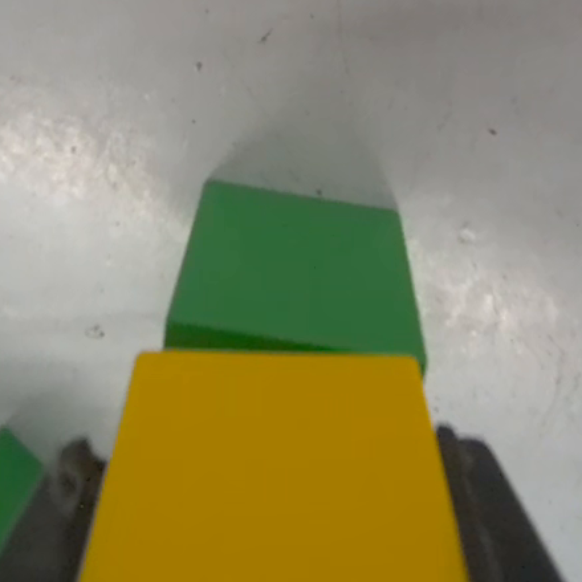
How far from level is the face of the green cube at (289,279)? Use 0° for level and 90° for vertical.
84 deg

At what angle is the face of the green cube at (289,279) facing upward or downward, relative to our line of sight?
up by 55 deg

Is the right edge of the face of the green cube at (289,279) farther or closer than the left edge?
farther

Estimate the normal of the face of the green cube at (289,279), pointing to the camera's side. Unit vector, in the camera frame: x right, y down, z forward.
[0.14, -0.80, -0.58]

